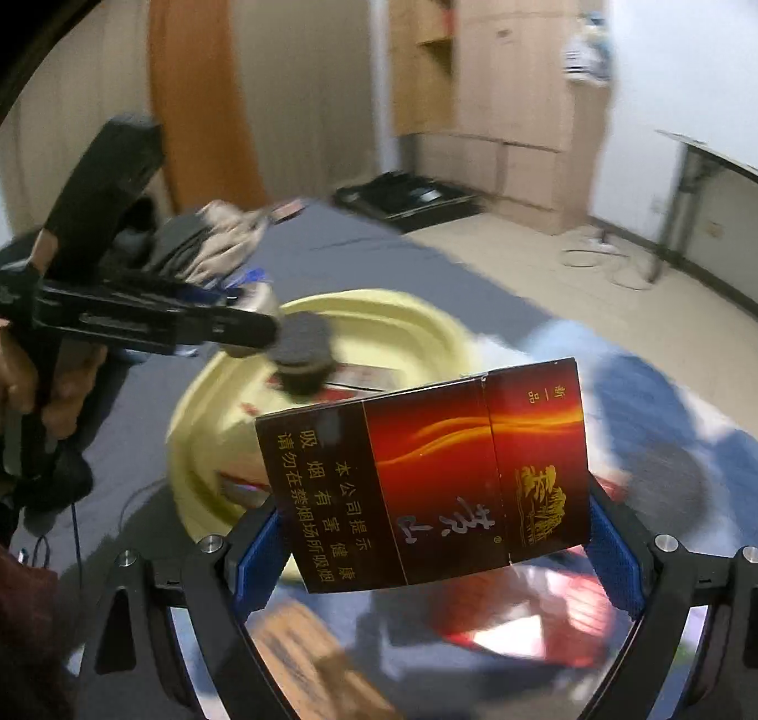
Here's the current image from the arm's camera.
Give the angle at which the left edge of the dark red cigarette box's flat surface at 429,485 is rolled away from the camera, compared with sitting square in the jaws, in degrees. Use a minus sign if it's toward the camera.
-3
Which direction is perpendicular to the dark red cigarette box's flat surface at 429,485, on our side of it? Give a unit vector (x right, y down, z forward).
x=-0.13, y=-0.01, z=-0.99
